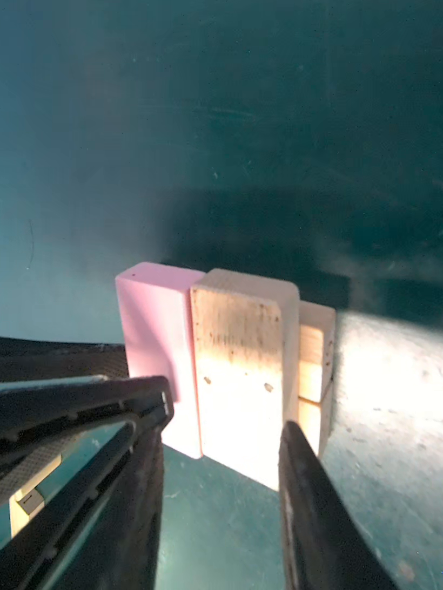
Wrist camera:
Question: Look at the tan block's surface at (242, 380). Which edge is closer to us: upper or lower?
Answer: The upper edge.

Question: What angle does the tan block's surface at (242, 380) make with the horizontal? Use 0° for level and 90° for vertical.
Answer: 4 deg.

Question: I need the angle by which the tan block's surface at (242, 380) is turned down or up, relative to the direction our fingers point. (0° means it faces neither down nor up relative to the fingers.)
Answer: 8 deg up.

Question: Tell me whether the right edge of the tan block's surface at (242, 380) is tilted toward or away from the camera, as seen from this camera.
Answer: Toward the camera.

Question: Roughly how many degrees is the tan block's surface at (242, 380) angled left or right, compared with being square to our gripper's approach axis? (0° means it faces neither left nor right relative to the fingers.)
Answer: 29 deg left.

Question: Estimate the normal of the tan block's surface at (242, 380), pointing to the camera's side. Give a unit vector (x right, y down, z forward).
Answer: [-0.44, 0.39, -0.81]

